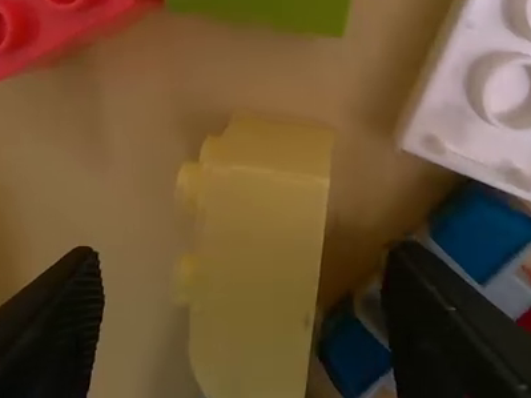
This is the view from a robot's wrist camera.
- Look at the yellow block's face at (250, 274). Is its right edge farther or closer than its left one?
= Closer.
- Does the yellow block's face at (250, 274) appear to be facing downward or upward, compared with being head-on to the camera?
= Down.
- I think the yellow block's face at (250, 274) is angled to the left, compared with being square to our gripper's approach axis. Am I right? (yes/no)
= Yes.
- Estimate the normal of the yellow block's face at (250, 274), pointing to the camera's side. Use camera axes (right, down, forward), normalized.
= [-0.17, 0.39, -0.91]
